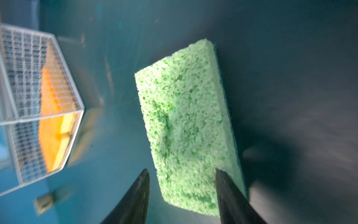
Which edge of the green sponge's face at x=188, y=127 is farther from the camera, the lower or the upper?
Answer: Lower.
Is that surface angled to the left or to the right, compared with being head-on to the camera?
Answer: Left.
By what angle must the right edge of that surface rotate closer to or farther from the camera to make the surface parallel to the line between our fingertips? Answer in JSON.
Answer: {"turn": "farther", "degrees": 33}
